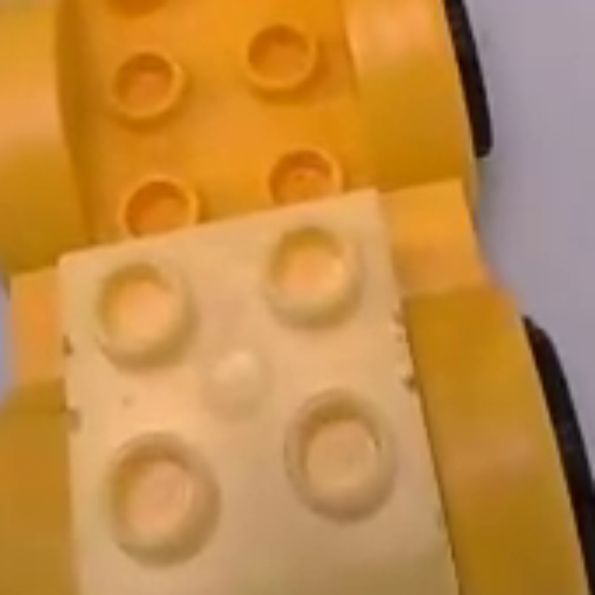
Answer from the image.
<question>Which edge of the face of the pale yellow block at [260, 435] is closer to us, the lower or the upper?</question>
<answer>lower</answer>
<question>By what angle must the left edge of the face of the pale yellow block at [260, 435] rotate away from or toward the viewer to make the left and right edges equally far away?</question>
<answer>turn it toward the viewer by 6°</answer>
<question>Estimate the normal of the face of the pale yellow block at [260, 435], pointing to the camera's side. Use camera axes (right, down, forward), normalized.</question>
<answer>(-0.09, -0.26, -0.96)</answer>
